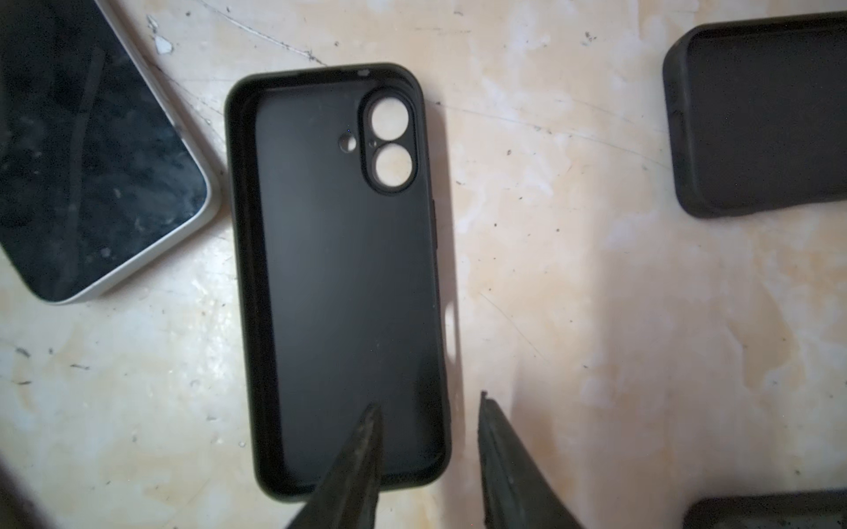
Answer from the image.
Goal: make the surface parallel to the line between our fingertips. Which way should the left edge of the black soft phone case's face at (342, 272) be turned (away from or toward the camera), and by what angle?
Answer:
Turn it away from the camera by 3°.
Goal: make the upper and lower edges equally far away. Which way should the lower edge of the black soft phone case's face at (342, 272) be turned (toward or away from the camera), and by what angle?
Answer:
Turn it toward the camera by 2°.
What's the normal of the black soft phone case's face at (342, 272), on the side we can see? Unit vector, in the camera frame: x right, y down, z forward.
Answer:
x=0.04, y=0.02, z=-1.00
